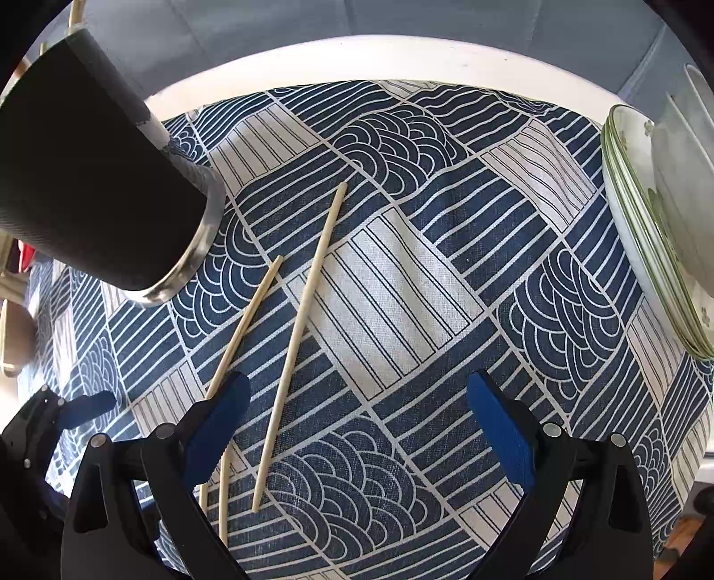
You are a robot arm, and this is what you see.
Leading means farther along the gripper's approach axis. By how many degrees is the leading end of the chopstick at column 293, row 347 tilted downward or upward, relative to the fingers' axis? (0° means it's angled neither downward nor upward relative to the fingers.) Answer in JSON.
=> {"direction": "up", "degrees": 62}
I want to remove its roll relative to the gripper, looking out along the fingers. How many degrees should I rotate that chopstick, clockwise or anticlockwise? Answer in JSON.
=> {"turn": "anticlockwise", "degrees": 16}
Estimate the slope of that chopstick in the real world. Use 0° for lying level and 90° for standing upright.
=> 0 degrees
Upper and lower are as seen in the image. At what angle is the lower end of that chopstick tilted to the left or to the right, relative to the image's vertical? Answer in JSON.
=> {"direction": "left", "degrees": 15}
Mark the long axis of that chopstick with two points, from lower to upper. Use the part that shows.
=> column 255, row 512 and column 344, row 181
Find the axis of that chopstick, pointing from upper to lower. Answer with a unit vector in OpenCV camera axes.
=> x=-0.24, y=0.94, z=-0.24
